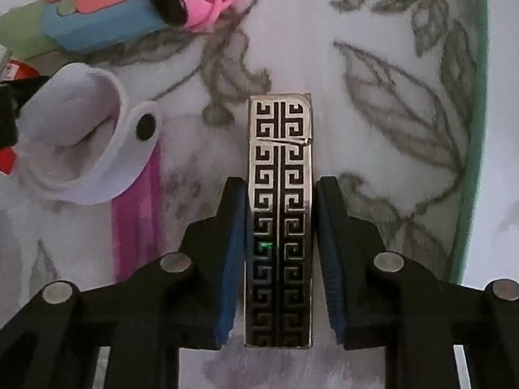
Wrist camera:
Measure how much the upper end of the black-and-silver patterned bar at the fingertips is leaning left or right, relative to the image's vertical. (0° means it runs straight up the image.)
Right by 1 degree
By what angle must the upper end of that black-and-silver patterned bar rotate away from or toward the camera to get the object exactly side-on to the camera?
Turn it toward the camera by 2 degrees
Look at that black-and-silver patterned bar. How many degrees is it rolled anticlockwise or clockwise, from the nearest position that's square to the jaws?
Clockwise by 1 degree
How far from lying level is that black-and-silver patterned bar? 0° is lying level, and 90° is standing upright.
0 degrees
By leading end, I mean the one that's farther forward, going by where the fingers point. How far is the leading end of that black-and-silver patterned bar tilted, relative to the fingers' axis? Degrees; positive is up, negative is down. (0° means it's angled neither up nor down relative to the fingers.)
54
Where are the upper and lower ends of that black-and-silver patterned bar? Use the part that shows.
(282, 93) and (278, 349)
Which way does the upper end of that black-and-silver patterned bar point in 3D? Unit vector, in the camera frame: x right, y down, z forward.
(0.03, -0.99, 0.10)
